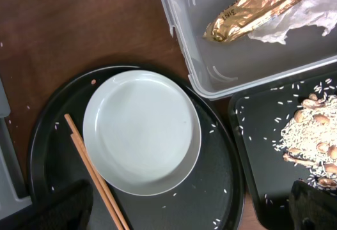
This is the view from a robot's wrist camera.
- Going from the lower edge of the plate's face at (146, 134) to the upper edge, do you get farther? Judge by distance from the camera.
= No
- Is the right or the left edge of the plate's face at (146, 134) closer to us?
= Right
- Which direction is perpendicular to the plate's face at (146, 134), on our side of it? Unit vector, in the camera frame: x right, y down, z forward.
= [-0.30, 0.09, -0.95]
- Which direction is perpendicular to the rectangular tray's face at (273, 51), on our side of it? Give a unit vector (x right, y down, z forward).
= [-0.29, 0.08, -0.95]
